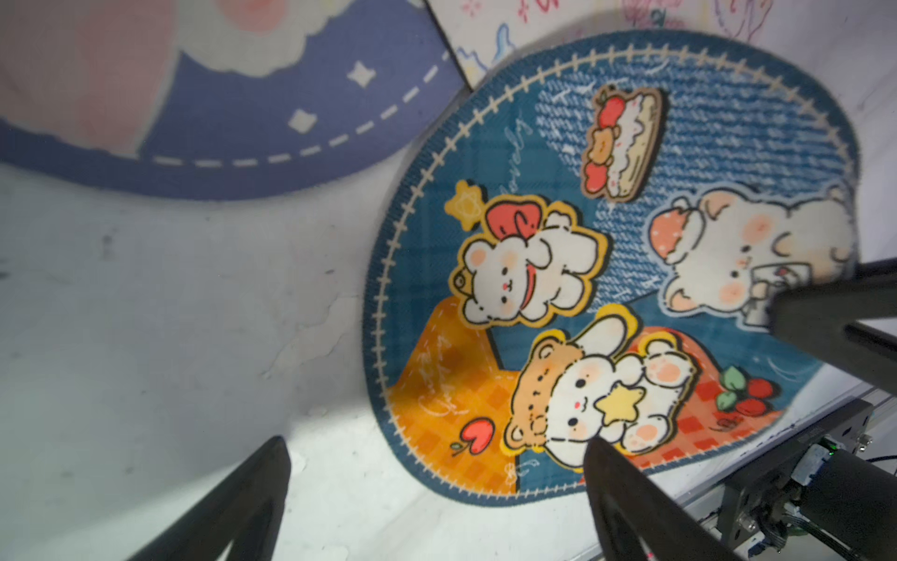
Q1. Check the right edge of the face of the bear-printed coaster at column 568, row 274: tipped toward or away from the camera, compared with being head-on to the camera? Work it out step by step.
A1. Normal (right, down, forward): (0.17, 0.33, -0.93)
Result: Away

